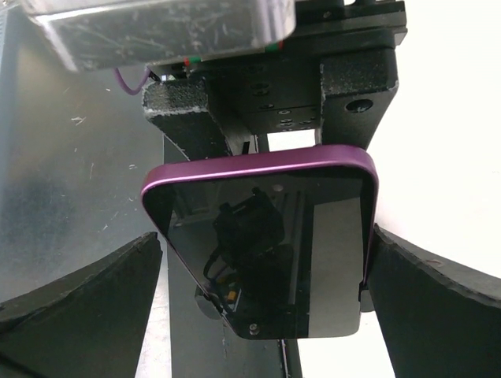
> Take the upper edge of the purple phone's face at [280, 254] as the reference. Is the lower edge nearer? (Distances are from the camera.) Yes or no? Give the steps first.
Normal (right, down, forward): [-0.04, 0.67, -0.74]
Result: no
